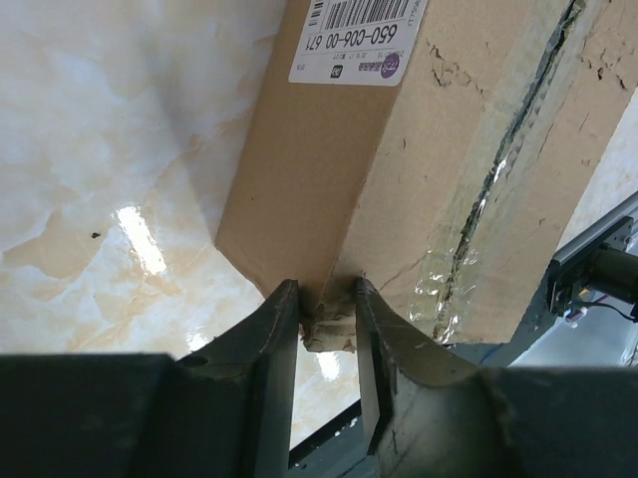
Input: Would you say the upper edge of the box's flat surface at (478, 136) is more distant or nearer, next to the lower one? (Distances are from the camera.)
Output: Nearer.
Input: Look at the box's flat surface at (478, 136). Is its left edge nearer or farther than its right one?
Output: Nearer.
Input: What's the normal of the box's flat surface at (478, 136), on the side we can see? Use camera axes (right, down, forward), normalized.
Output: x=0.55, y=0.35, z=-0.76
